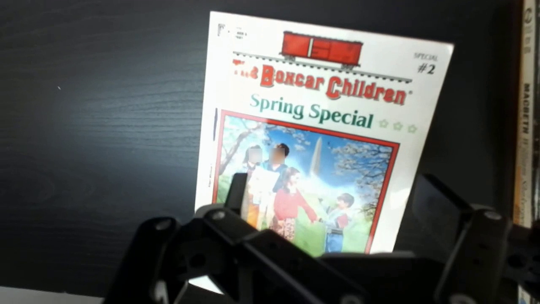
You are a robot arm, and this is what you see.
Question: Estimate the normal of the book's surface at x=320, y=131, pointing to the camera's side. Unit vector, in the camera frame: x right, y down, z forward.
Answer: (-0.21, 0.29, -0.93)

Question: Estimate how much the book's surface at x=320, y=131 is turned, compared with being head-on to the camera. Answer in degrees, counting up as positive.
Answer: -13

